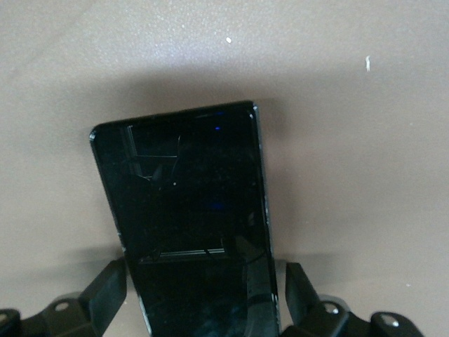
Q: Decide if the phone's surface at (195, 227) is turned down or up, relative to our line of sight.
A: down
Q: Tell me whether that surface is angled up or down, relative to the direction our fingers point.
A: down
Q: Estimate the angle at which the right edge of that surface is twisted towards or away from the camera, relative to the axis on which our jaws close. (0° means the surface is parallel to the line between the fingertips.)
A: towards by 1 deg
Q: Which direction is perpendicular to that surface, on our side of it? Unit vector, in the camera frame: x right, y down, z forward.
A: (-0.01, 0.31, -0.95)
